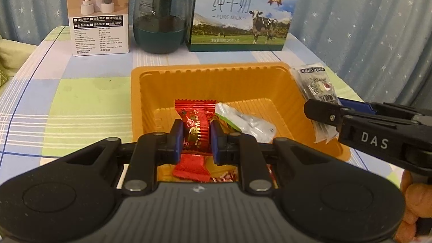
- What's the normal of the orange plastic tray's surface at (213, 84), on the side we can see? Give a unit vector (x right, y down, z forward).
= [0.32, 0.61, -0.72]
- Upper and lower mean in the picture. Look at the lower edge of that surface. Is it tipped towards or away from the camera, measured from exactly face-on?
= Away.
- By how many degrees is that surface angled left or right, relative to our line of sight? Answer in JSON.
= {"direction": "right", "degrees": 21}
